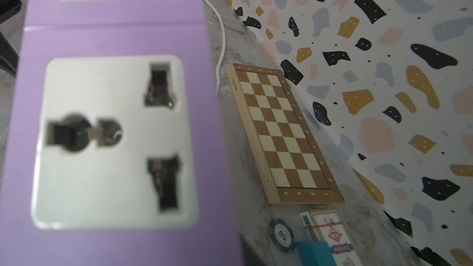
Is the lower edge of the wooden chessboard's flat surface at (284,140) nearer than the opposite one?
Yes
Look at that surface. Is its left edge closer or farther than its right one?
Closer
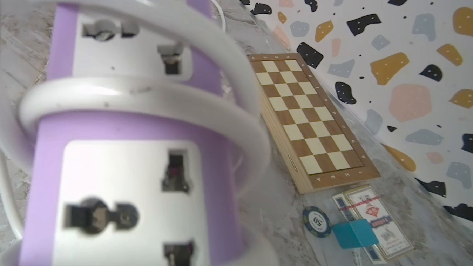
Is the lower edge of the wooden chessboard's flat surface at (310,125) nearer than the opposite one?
Yes
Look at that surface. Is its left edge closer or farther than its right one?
Closer
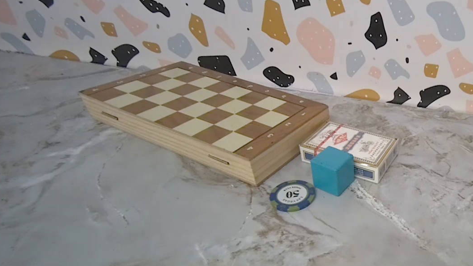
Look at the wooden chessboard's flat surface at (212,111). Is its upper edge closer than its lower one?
No
